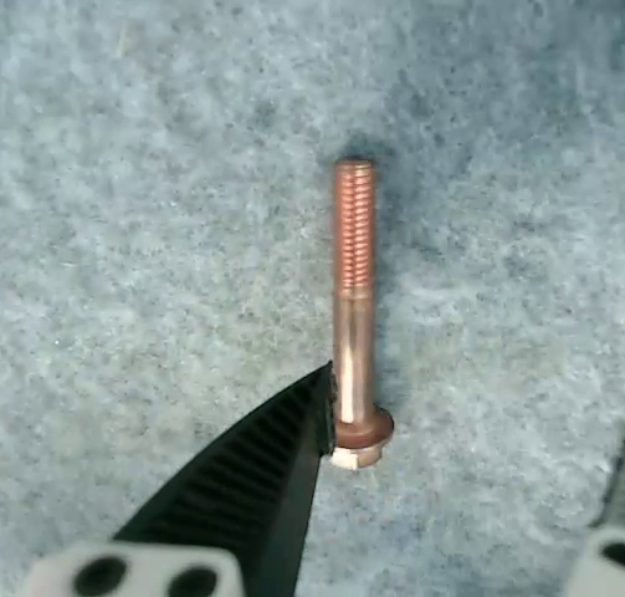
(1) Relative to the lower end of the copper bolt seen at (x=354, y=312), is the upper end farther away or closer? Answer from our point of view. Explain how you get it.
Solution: Ends: upper (x=352, y=159); lower (x=357, y=468)
Axis, lower to upper (right, down, forward): (-0.05, -0.91, -0.41)
Result: closer
